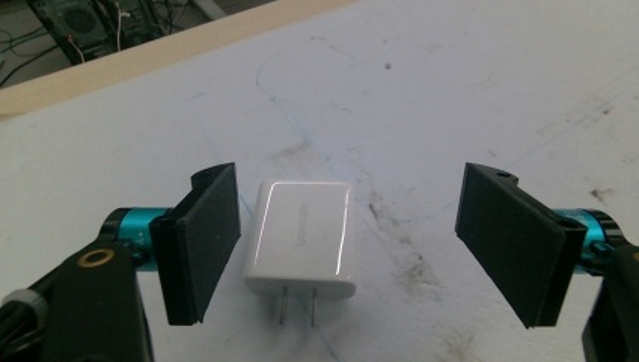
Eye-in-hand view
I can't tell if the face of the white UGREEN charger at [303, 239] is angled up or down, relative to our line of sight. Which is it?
up

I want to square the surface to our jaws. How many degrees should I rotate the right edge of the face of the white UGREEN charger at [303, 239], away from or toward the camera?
0°

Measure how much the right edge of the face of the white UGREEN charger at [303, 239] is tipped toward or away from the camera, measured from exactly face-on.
toward the camera by 3°

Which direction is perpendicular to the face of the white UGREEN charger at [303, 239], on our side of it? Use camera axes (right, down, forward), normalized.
x=0.00, y=-0.59, z=-0.81

